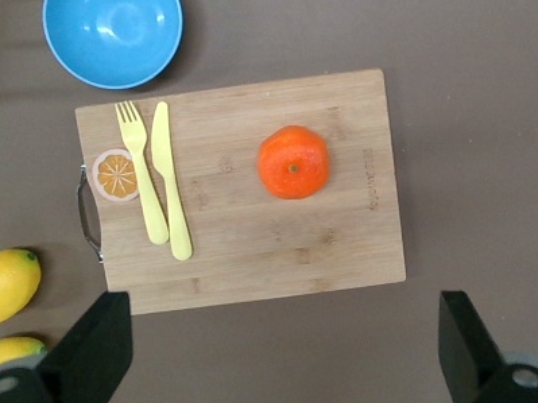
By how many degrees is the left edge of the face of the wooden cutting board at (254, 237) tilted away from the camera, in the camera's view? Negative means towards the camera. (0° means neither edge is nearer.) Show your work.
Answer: Normal (right, down, forward): [-0.08, 0.29, -0.95]
Result: 7
